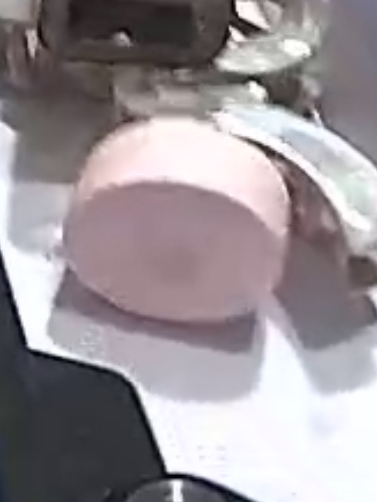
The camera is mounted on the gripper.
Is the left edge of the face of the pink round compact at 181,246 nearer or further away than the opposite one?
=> further away
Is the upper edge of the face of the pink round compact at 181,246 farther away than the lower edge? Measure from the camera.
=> no
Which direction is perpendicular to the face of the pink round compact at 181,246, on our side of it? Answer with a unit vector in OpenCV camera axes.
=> [-0.12, 0.75, -0.65]
